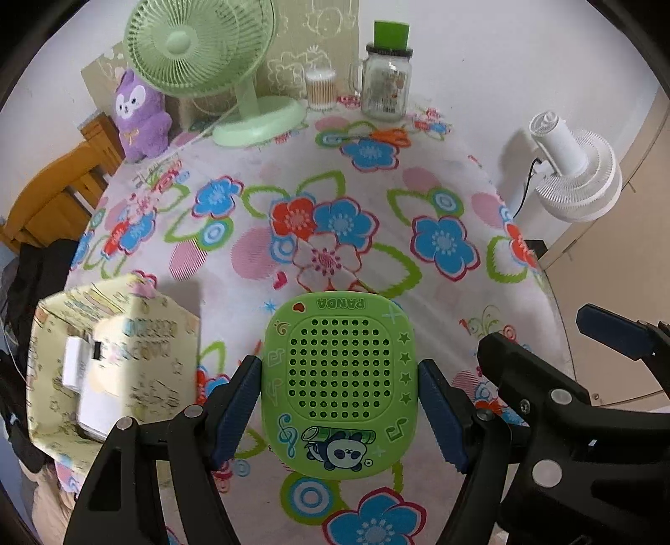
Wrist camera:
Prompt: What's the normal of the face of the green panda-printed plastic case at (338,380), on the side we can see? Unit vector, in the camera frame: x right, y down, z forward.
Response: x=-0.01, y=-0.42, z=-0.91

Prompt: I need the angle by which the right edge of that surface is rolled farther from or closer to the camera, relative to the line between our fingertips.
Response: 1° closer to the camera

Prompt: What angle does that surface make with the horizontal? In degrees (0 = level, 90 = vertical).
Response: 4°

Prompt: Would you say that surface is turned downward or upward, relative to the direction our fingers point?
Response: upward

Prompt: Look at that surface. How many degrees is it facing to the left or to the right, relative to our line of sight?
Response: 0°

